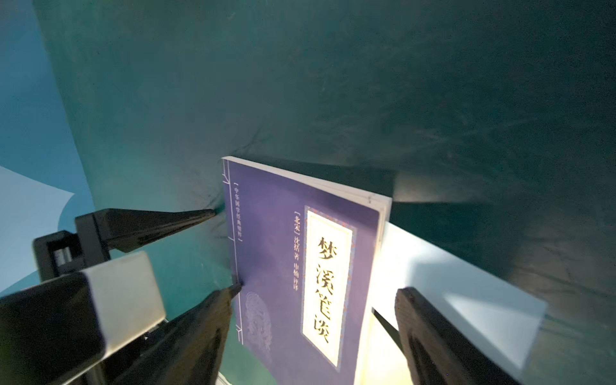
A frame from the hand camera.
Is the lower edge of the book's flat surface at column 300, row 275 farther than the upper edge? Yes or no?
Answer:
yes
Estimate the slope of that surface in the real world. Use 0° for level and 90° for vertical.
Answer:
2°
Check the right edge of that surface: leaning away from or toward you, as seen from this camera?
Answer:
toward
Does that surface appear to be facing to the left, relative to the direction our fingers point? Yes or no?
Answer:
yes
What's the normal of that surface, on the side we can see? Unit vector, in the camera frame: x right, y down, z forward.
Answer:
x=-0.56, y=0.28, z=-0.78
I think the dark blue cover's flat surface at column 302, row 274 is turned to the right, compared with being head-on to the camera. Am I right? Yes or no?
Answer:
no
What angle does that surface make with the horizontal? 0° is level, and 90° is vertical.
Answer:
2°
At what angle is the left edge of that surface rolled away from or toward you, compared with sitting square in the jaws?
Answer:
away by 34°
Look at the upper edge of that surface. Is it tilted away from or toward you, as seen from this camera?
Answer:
toward
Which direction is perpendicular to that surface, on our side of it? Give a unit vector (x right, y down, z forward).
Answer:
x=-0.56, y=0.28, z=-0.78
